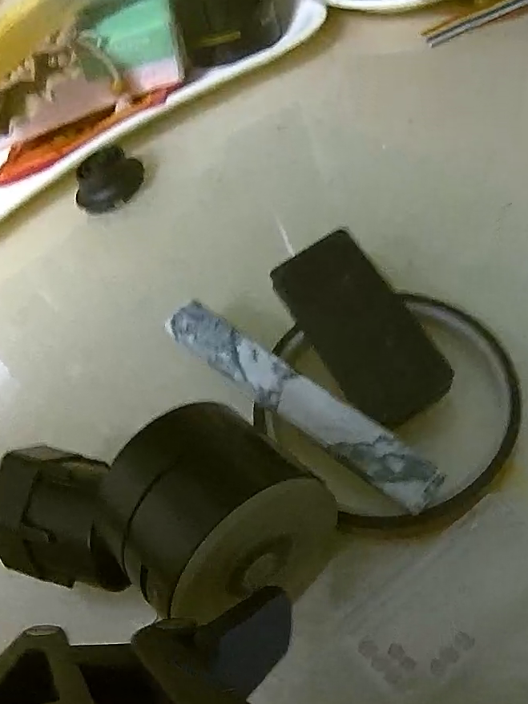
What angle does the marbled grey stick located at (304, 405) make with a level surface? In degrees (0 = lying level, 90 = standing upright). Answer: 0°
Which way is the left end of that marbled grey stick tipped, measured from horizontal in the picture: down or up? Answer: up
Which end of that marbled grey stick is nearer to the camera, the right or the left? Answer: the right end
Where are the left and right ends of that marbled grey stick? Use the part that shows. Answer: (174, 310) and (437, 498)
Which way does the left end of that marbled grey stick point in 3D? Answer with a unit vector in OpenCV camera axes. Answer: (-0.67, -0.46, 0.58)
